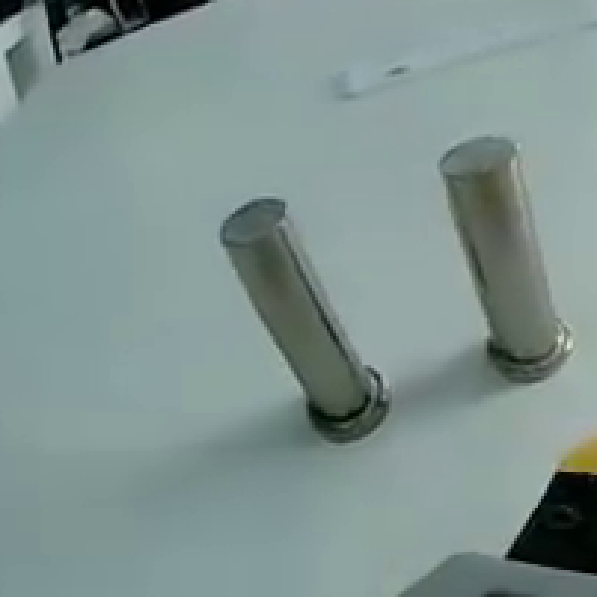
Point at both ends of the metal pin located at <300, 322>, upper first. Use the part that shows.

<245, 204> and <366, 434>

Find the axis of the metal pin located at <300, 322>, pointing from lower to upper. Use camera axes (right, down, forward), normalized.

x=-0.39, y=-0.76, z=-0.53

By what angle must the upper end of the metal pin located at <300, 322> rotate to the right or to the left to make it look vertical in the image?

turn it 28° right

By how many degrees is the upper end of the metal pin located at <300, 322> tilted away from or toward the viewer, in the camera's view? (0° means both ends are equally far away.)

35° toward

